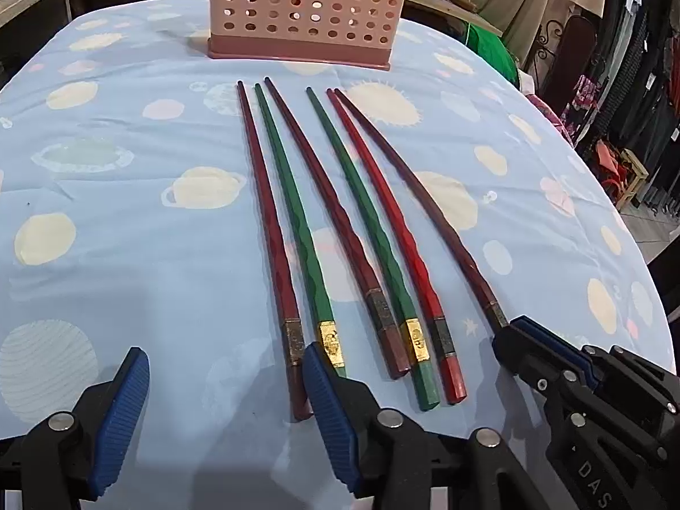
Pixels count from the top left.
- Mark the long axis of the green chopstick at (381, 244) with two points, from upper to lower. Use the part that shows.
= (307, 88) and (432, 408)
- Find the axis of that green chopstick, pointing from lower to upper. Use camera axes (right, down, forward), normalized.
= x=-0.25, y=-0.81, z=0.53
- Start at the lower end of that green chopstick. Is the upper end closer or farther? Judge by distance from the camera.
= farther
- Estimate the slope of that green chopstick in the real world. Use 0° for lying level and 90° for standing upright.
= 1 degree
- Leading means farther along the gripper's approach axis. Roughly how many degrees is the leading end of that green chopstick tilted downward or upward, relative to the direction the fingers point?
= 39 degrees upward
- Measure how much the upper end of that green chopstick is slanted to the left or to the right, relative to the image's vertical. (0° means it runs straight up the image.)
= 21 degrees to the left
